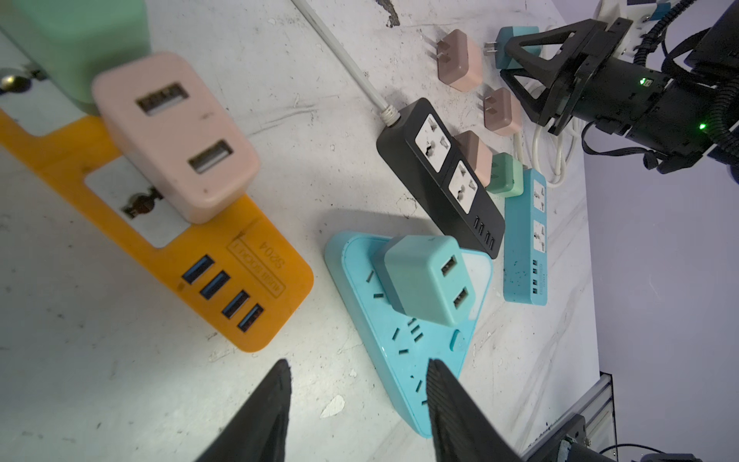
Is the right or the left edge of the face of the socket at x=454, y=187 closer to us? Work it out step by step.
Normal (right, down, forward): x=0.60, y=-0.07, z=-0.80
Result: Left.
